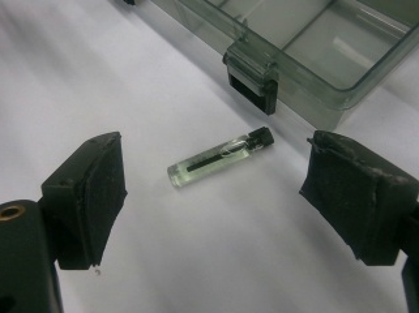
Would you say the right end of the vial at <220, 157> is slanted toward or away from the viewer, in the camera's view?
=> Toward
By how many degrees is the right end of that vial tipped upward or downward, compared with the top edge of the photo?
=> Up by 24 deg
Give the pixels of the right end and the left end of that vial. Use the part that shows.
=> <271, 134> and <170, 180>
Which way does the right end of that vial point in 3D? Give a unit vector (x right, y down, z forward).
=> (0.89, -0.41, -0.19)
